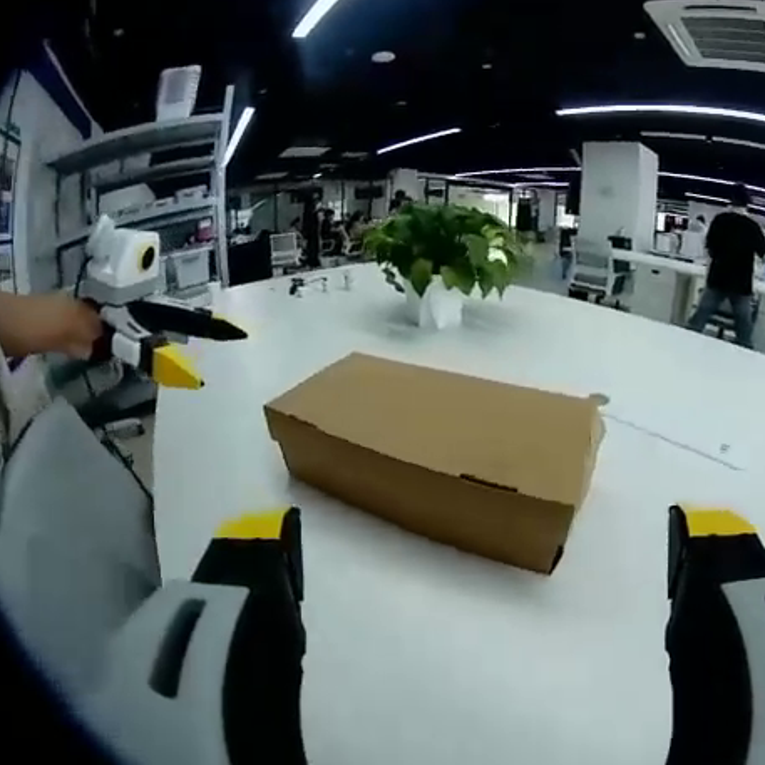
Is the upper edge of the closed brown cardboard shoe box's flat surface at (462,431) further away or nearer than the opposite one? Further away.
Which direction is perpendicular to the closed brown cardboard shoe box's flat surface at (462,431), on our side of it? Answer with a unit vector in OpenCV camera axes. x=-0.09, y=-0.89, z=-0.45
